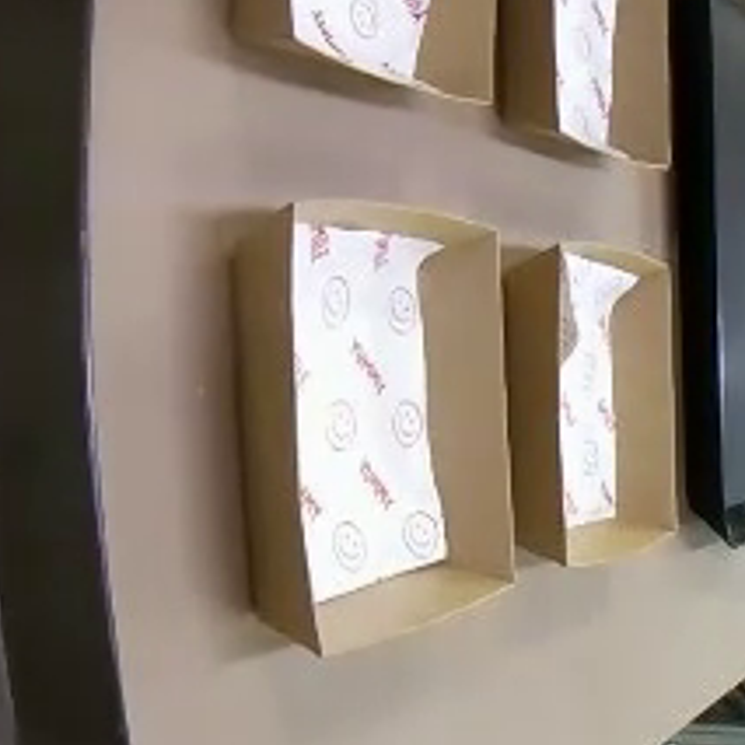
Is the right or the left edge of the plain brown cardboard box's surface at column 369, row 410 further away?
the right edge

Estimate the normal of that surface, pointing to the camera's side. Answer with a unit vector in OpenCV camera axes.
(0.81, -0.06, -0.58)

